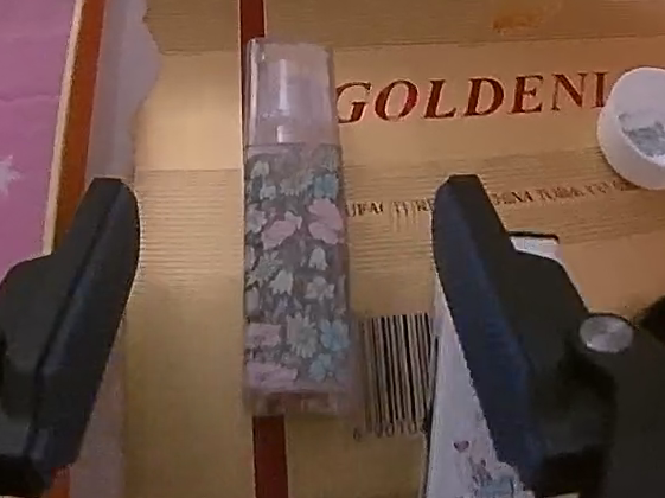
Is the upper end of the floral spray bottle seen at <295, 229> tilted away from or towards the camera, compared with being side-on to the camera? away
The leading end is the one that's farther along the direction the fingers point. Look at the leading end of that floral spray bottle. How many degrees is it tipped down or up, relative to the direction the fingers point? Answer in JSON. {"direction": "up", "degrees": 31}
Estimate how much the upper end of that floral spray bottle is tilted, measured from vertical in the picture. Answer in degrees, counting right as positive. -2
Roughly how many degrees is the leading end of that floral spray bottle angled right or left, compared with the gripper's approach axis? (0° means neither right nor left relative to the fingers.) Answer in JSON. {"direction": "left", "degrees": 2}
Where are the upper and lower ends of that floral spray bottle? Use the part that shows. <288, 40> and <302, 418>
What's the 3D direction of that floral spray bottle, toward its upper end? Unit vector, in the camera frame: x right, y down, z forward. [-0.06, -0.91, 0.41]
